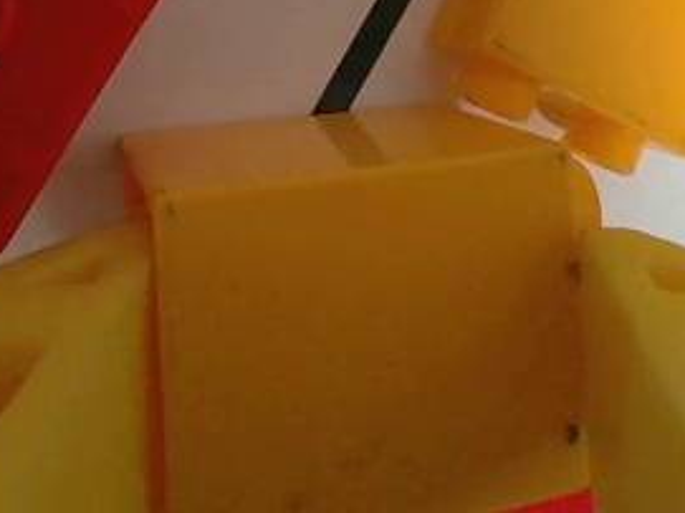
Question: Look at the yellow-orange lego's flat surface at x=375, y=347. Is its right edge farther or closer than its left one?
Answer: Farther

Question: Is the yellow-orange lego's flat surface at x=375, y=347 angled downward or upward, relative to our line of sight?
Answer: Downward

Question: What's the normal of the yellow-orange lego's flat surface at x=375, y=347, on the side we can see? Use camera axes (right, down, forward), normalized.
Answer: x=0.29, y=0.21, z=-0.93

